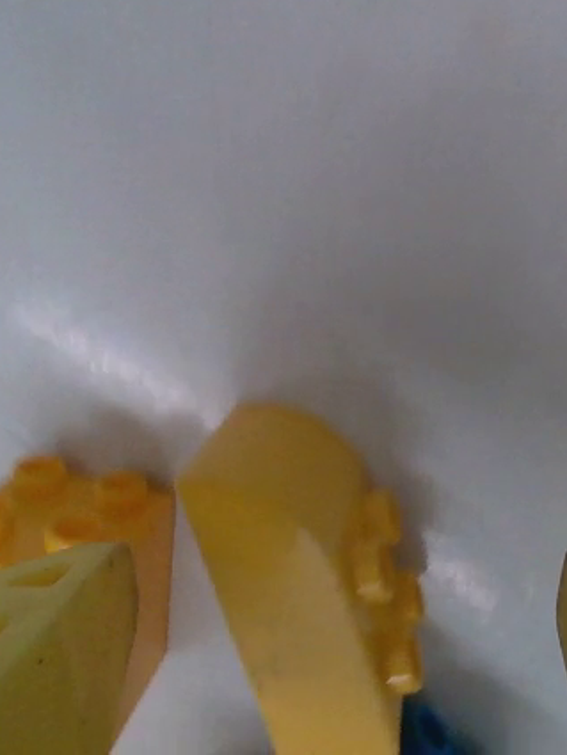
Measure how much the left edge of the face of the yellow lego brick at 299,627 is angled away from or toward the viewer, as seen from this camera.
15° away from the viewer.
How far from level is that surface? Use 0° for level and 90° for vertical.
1°.
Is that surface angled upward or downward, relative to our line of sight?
Downward.
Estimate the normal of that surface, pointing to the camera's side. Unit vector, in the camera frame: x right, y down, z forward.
(-0.24, 0.29, -0.93)
